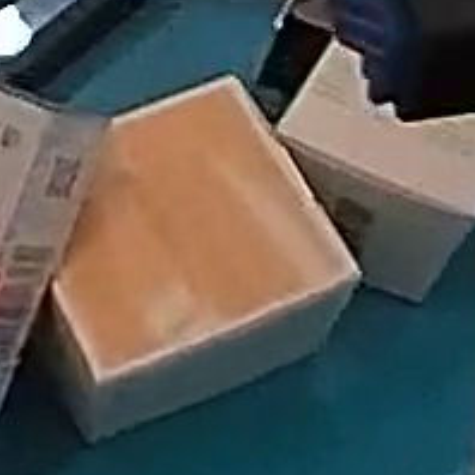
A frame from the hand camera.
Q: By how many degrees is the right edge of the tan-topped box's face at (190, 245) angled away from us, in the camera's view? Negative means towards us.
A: 6
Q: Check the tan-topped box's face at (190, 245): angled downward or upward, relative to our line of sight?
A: upward
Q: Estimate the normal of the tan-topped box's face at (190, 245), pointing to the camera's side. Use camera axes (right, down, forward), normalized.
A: (0.13, -0.35, -0.93)
